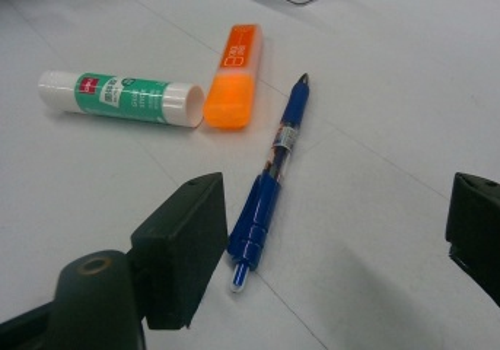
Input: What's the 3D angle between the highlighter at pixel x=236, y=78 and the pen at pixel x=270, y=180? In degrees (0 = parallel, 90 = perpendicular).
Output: 12 deg.
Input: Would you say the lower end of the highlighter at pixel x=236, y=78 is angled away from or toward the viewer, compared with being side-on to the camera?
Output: Toward the viewer.
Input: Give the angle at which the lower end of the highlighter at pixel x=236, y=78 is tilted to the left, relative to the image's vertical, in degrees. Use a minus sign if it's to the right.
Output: 15
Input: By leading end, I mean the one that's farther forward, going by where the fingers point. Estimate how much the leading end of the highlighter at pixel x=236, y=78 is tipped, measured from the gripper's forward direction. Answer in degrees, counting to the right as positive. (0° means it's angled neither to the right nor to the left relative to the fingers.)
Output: 0
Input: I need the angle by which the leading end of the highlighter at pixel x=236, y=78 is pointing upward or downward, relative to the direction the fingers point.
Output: 33 deg upward.
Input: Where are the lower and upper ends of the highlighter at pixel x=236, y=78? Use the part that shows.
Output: x=222, y=130 and x=251, y=22
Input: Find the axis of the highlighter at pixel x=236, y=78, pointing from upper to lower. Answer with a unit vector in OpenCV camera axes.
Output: x=-0.12, y=0.77, z=-0.62
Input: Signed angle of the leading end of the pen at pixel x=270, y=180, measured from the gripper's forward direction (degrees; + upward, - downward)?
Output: 34
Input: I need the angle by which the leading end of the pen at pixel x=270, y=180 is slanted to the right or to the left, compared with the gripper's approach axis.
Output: 14 deg to the right.
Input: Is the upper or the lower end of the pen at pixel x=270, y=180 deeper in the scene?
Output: The upper end.
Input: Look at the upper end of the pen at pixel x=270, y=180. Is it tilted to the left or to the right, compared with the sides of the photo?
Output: To the right.
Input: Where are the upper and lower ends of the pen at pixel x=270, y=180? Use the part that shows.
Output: x=308, y=74 and x=231, y=290
